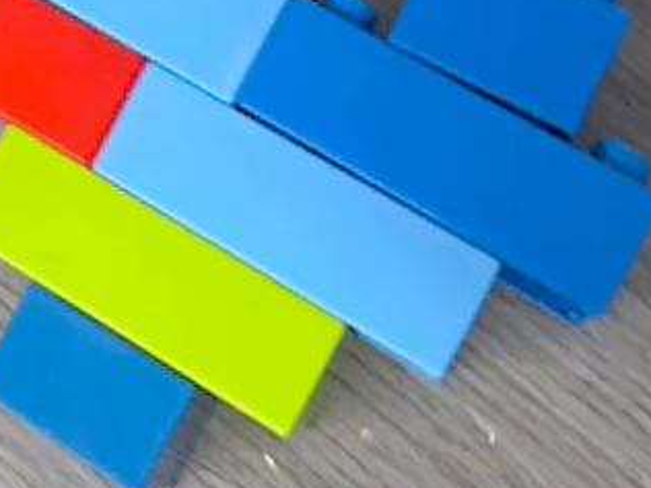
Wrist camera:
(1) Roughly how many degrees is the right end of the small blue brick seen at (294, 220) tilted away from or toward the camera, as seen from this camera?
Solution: 9° toward
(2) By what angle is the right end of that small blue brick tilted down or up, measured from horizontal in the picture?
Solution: 32° down
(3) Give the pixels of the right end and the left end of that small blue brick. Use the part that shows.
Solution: (471, 329) and (120, 113)
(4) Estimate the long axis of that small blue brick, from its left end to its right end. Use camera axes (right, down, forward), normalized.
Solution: x=0.86, y=0.50, z=-0.13
